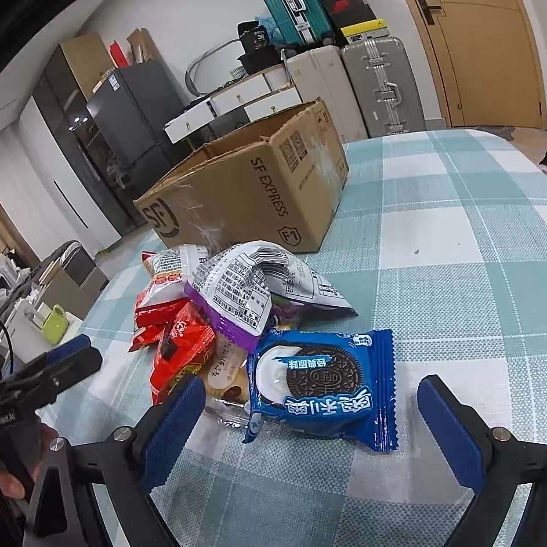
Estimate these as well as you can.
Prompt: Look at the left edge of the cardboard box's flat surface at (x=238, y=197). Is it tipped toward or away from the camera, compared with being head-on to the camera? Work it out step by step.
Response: Normal (right, down, forward): (-0.41, 0.71, -0.58)
Result: away from the camera

